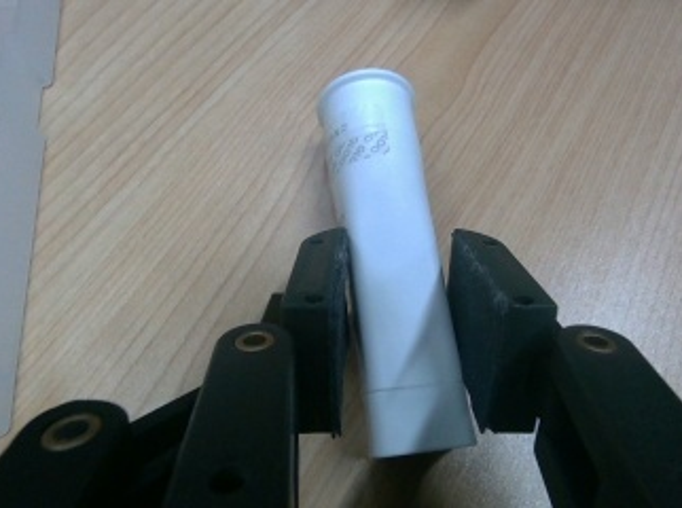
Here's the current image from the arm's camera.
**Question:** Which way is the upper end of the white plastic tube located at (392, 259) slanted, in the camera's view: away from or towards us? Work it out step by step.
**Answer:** Ends: upper (356, 70); lower (428, 451)
Axis, lower to upper (right, down, forward): (-0.15, -0.95, 0.27)
Result: Away from us

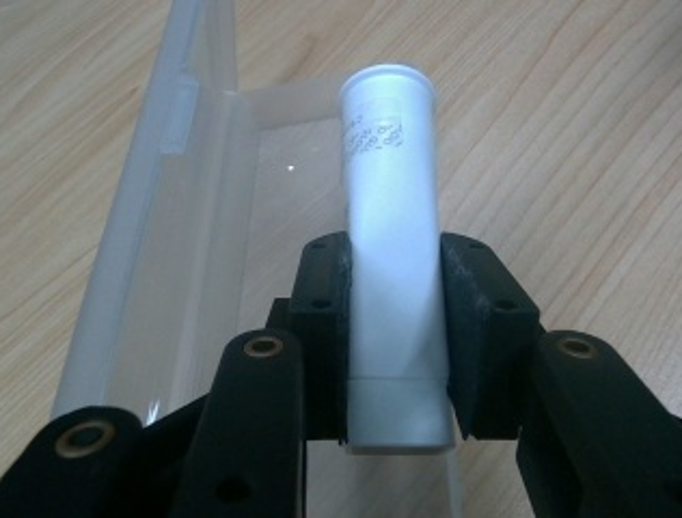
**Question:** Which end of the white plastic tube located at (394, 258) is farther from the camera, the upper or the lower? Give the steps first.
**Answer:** Ends: lower (400, 452); upper (387, 64)
Axis, upper to lower (right, down, forward): (-0.01, 0.94, -0.33)
Result: The upper end

